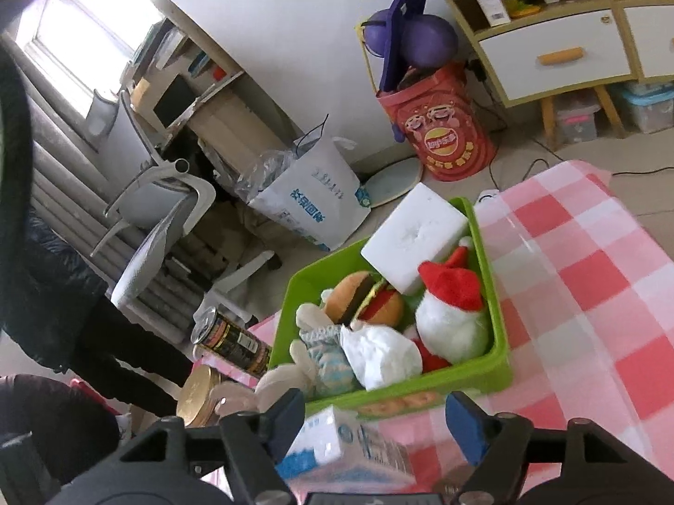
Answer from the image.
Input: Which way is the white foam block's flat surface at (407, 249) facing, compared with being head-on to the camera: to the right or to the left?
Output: left
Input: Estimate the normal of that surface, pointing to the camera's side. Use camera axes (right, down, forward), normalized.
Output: (-0.54, -0.25, -0.80)
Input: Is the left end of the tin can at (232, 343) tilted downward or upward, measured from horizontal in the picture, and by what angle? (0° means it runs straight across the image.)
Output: 33° up
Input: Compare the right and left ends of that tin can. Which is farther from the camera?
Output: right
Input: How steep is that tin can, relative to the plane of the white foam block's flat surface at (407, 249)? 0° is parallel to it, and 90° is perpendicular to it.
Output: 60°
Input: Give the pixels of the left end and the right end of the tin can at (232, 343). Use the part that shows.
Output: (197, 320) and (268, 366)
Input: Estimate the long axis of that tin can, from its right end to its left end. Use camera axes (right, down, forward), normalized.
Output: (-0.64, -0.63, -0.45)
